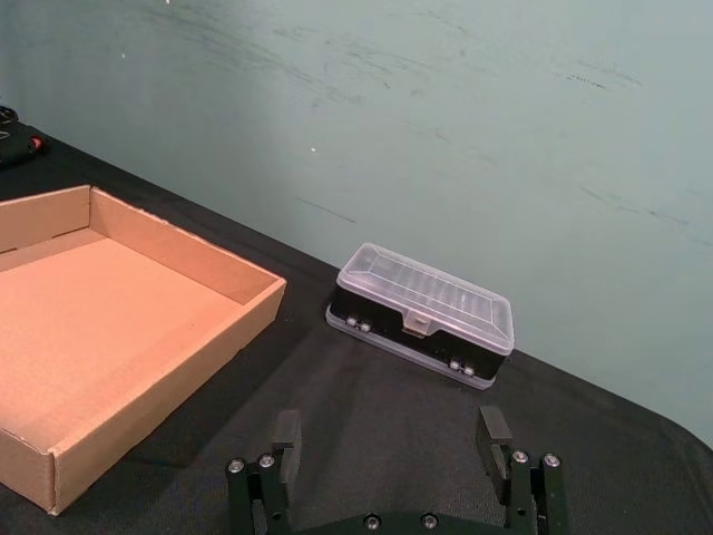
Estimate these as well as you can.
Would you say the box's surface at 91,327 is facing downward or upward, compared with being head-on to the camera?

upward

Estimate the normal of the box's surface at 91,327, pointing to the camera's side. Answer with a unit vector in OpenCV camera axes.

(0.31, -0.85, -0.43)

